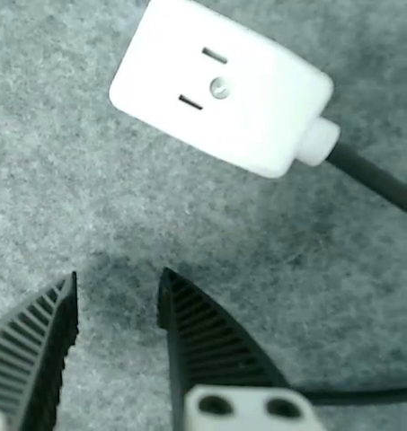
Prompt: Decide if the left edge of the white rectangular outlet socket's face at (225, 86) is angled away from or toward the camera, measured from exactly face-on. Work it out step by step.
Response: Normal (right, down, forward): (0.13, 0.16, -0.98)
Result: Toward the camera

